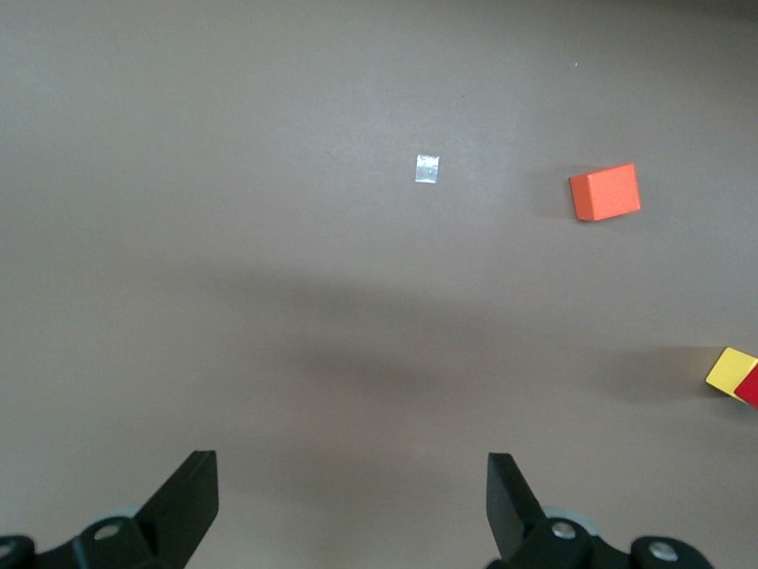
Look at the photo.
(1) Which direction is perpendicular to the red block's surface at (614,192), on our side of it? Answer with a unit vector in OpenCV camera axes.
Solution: (-0.02, 0.15, -0.99)
